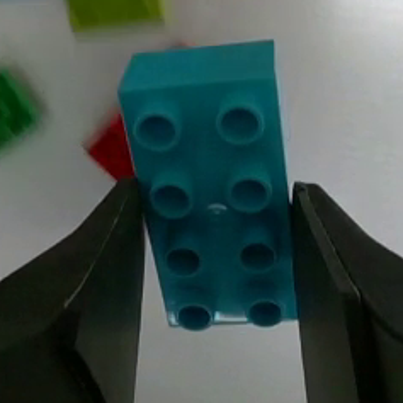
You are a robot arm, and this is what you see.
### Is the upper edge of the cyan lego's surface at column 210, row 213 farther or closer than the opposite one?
Closer

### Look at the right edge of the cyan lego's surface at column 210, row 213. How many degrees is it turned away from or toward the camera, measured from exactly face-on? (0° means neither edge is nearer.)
Toward by 6 degrees

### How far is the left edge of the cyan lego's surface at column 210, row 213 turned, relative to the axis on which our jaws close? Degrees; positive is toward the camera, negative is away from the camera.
-4

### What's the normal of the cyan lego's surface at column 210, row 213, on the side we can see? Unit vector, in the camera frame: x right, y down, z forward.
[-0.10, 0.52, -0.85]

